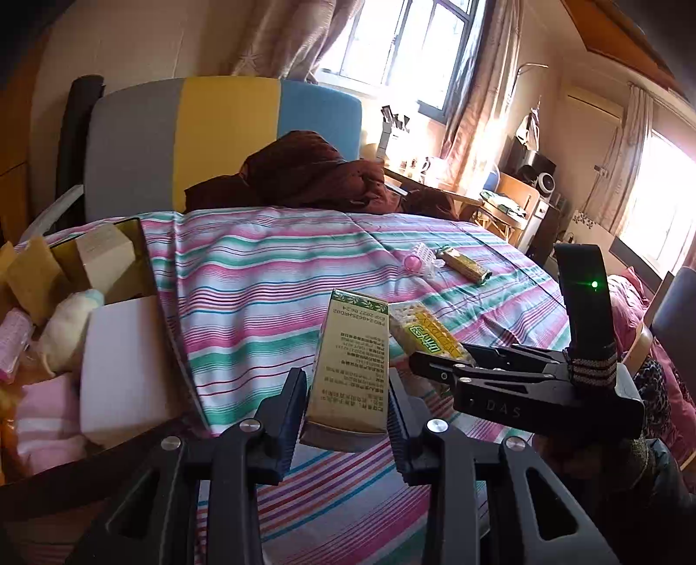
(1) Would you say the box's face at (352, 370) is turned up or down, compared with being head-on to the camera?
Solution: Up.
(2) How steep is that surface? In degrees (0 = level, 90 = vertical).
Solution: 10°.
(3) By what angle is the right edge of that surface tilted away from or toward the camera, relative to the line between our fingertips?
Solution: Away from the camera by 8°.
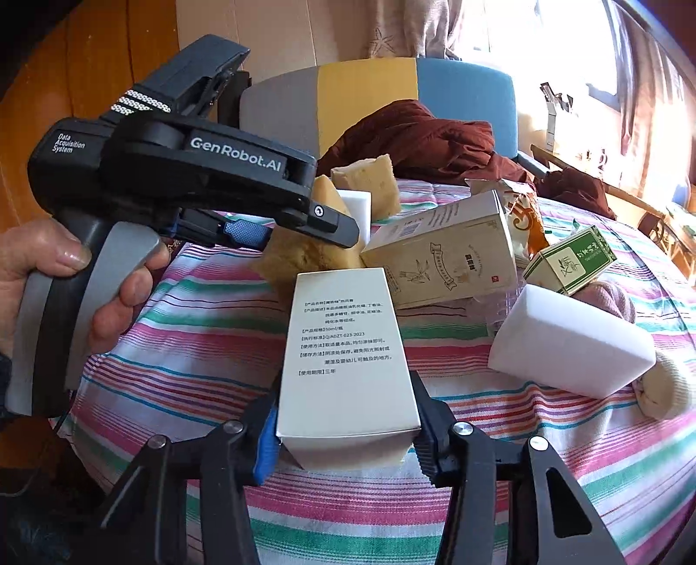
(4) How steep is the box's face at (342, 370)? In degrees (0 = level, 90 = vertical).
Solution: 2°.
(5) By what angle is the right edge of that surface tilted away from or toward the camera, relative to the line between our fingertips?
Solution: Toward the camera by 4°.
